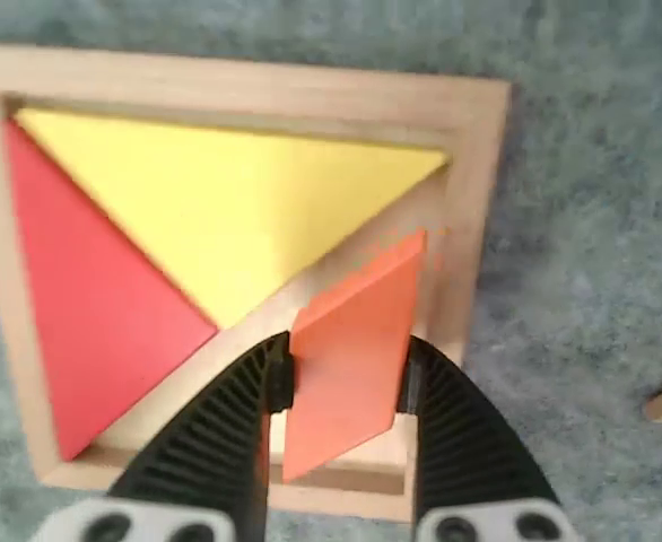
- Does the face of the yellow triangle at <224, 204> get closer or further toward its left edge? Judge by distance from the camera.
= further
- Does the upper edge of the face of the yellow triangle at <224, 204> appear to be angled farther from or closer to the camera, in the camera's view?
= closer to the camera
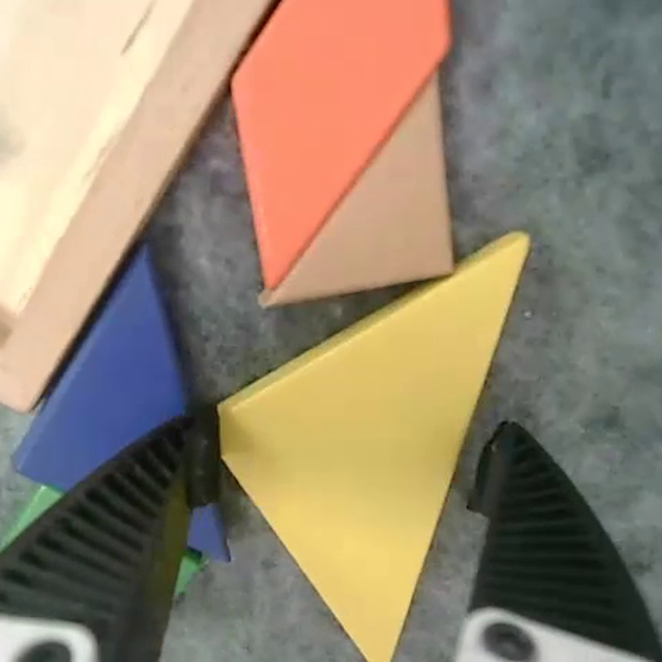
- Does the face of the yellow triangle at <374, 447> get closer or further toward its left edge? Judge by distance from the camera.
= closer
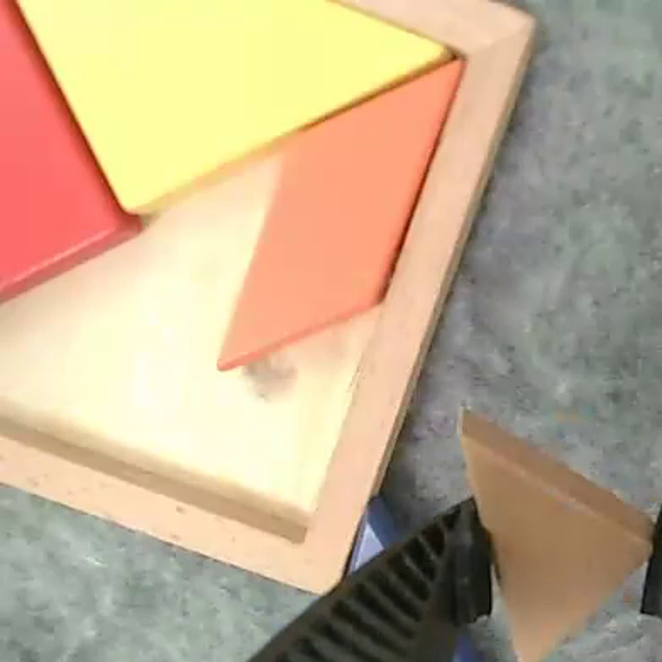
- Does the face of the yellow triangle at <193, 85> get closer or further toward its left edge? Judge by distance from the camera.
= further
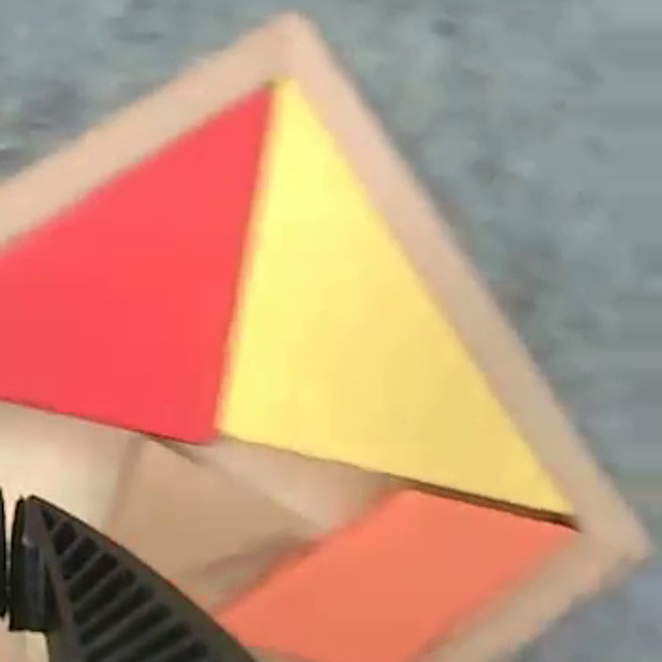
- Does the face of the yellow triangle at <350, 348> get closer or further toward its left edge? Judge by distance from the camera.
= closer
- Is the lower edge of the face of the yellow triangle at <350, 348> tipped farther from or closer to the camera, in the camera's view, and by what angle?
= closer to the camera by 8°
